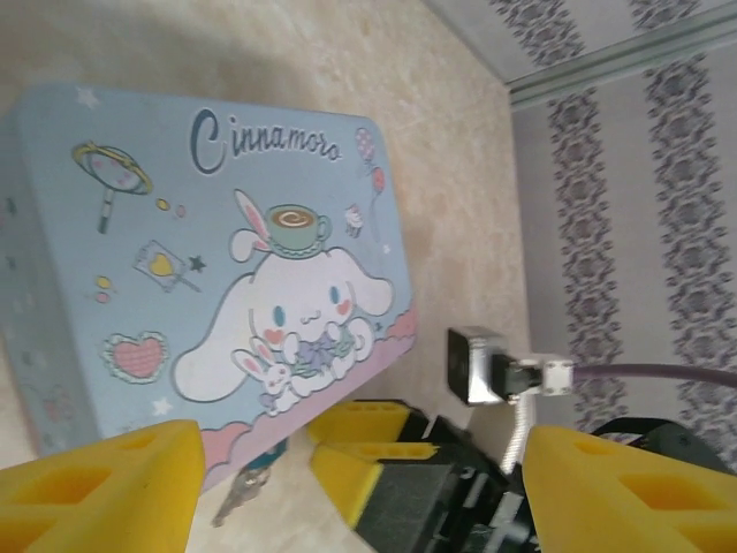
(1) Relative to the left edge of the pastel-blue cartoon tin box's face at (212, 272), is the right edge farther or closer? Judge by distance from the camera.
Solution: farther
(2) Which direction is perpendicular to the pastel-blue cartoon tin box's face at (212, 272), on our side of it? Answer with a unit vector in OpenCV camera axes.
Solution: x=0.79, y=-0.09, z=-0.60
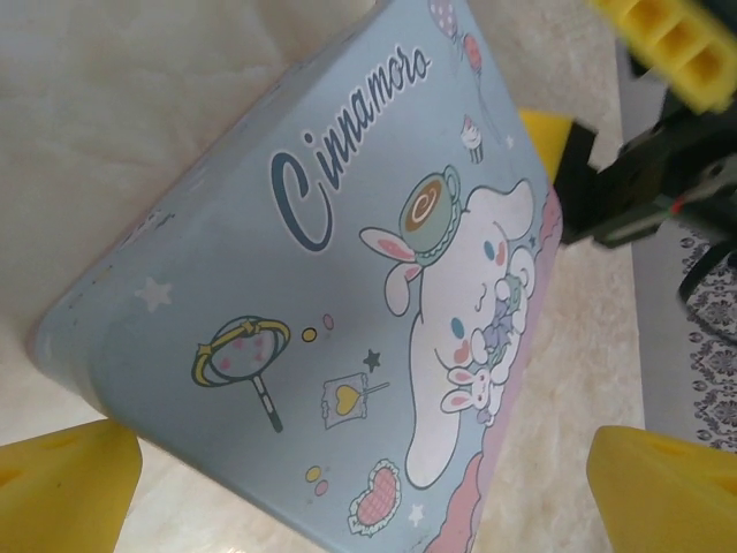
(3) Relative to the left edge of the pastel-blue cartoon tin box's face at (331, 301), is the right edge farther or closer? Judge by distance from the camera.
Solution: farther
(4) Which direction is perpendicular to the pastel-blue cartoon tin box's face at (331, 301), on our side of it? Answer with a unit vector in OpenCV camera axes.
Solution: x=0.71, y=-0.07, z=-0.71
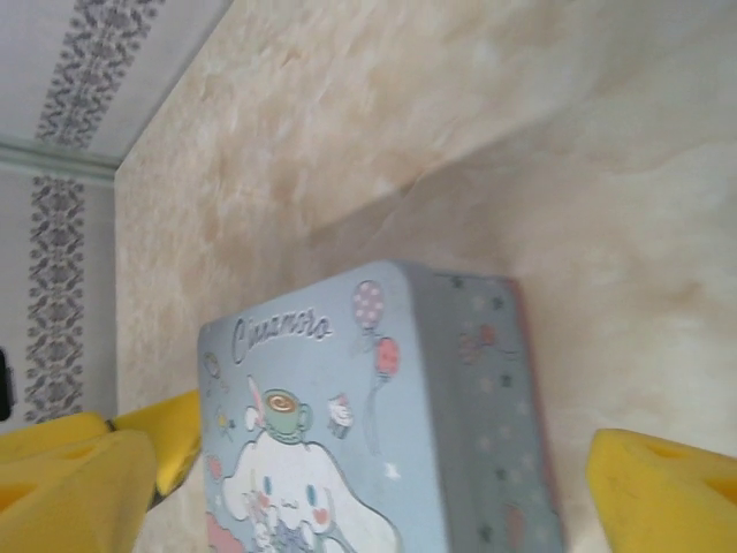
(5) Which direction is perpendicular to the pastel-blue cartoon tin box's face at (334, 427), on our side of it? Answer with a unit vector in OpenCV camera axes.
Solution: x=-0.74, y=-0.03, z=-0.68
